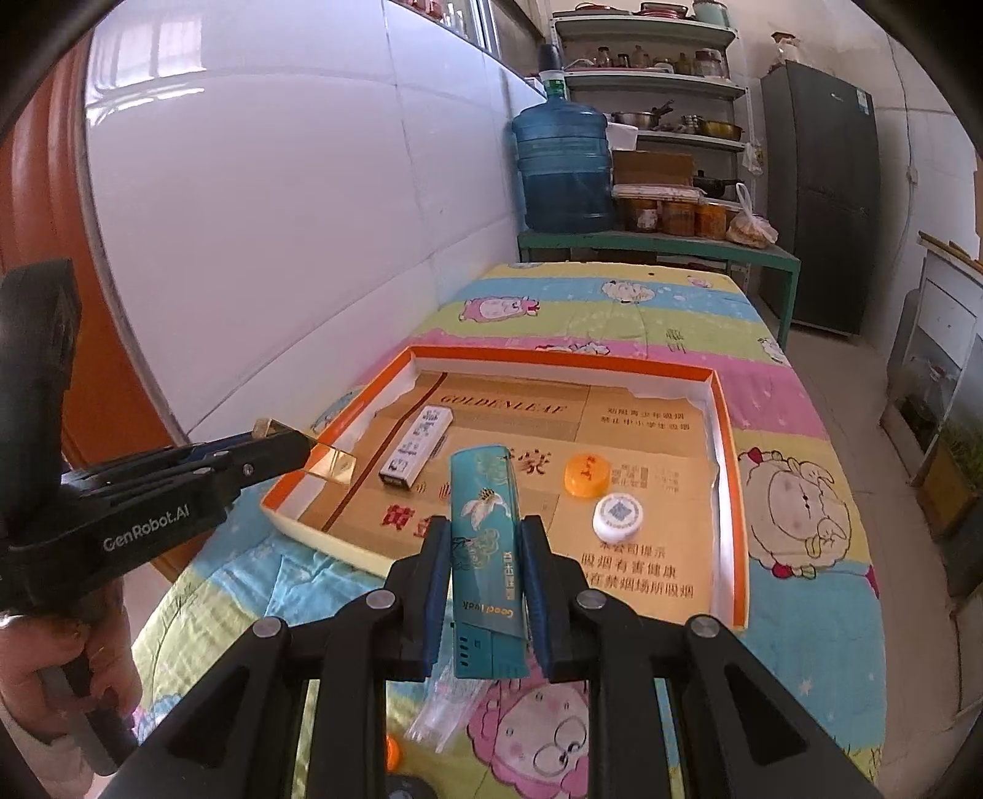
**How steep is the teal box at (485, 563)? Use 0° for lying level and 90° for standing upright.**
17°

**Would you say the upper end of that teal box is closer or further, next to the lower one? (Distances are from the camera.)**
Further

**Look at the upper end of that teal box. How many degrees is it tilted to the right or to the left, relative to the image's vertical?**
2° left

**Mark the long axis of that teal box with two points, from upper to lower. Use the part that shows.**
(482, 445) and (488, 679)

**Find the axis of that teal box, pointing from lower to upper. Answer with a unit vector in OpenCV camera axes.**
(-0.03, -0.77, 0.63)

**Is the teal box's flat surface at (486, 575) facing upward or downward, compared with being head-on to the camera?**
Up

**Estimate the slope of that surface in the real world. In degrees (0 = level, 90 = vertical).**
16°

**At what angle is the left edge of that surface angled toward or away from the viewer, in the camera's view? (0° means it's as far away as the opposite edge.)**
10° away

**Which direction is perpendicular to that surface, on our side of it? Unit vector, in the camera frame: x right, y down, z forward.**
(-0.16, -0.62, -0.76)

